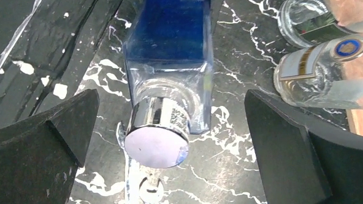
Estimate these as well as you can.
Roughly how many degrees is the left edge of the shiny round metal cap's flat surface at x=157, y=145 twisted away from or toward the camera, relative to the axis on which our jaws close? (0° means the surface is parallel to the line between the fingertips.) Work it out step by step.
Normal (right, down, forward): x=-0.06, y=0.63, z=-0.77
Line between the fingertips: x=1.00, y=-0.01, z=0.04
Result: Away from the camera by 5°

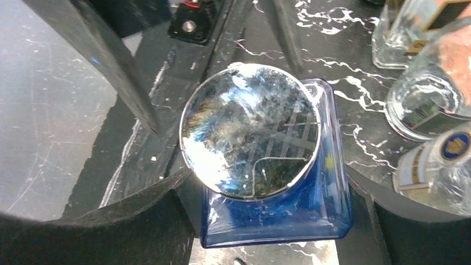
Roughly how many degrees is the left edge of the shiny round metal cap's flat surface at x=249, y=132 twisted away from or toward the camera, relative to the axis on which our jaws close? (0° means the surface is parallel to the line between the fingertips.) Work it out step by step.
Normal (right, down, forward): x=-0.16, y=-0.38, z=-0.91
Line between the fingertips: x=0.99, y=0.00, z=-0.12
Result: Away from the camera by 3°

